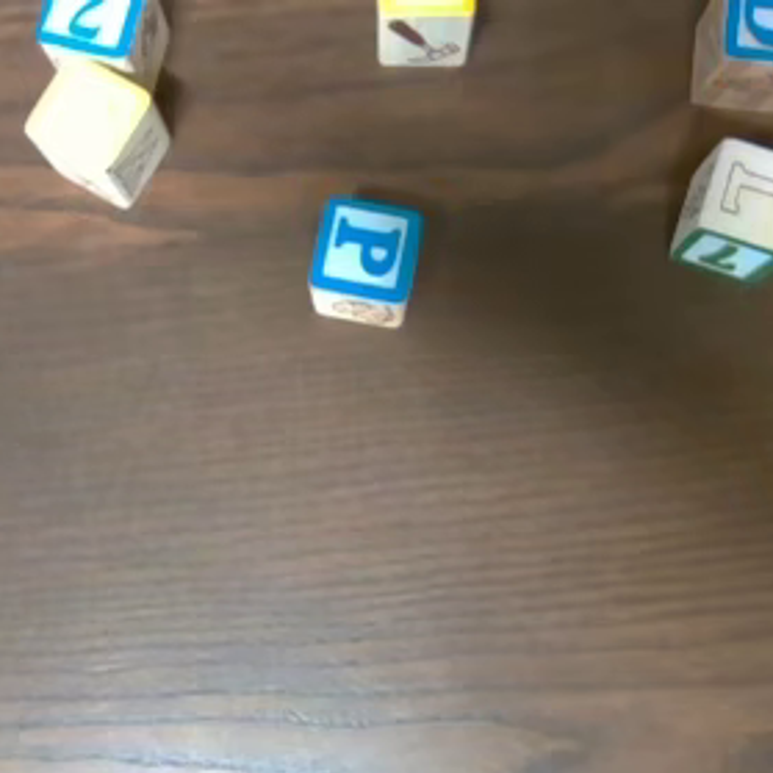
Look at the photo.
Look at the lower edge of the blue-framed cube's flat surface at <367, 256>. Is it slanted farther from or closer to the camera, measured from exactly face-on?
Closer

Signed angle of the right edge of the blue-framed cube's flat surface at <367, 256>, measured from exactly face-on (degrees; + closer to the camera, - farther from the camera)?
1

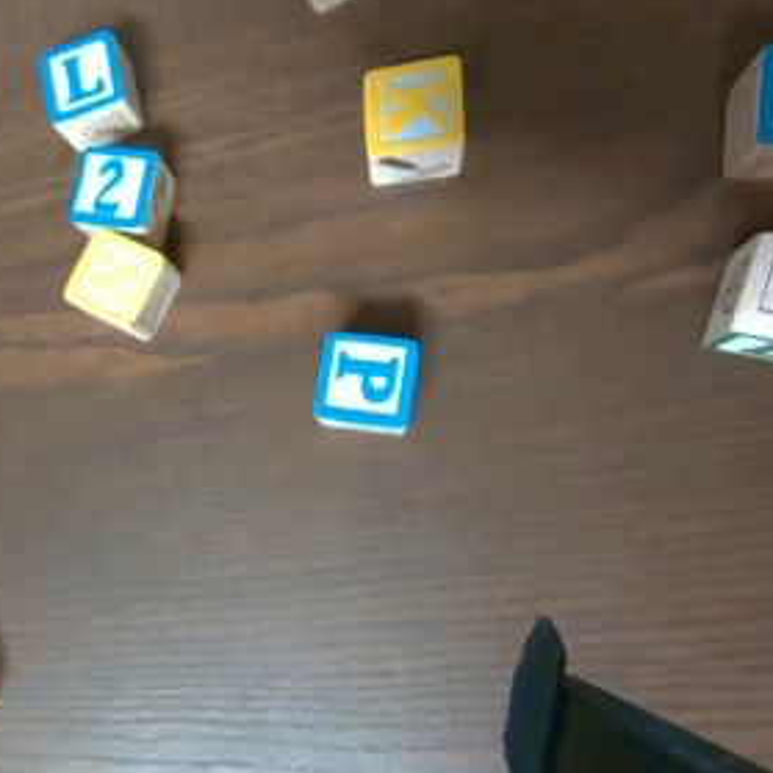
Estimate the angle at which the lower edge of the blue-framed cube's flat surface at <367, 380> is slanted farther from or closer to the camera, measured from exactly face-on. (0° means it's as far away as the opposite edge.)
Closer by 8 degrees

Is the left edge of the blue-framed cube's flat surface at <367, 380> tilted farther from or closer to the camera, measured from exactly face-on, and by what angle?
Farther by 2 degrees

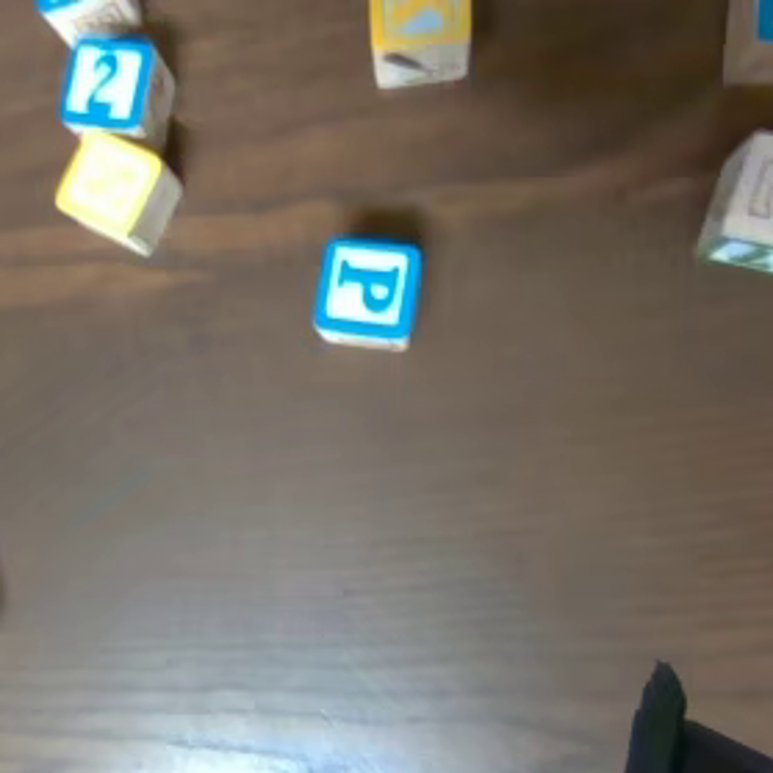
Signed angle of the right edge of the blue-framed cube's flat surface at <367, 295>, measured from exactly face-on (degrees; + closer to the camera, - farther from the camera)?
4

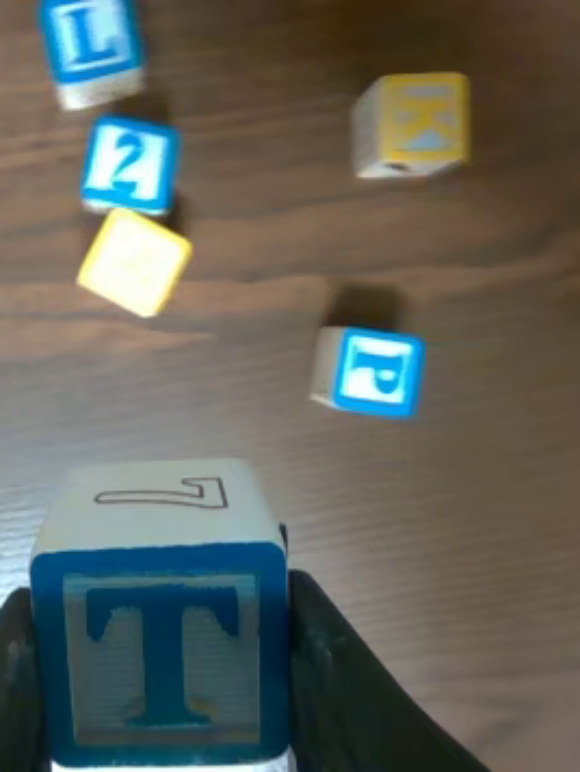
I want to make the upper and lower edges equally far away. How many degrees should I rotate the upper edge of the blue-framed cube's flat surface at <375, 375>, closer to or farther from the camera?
Turn it farther from the camera by 4 degrees

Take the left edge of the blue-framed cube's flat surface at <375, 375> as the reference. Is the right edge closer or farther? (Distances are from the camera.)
Farther

